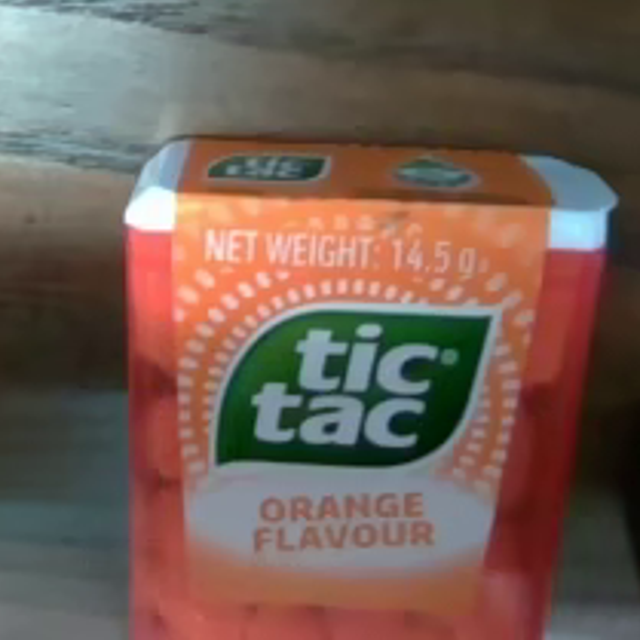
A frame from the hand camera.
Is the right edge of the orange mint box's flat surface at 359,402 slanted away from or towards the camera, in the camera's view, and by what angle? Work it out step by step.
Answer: Normal (right, down, forward): x=0.04, y=0.46, z=-0.88
Result: away by 5°
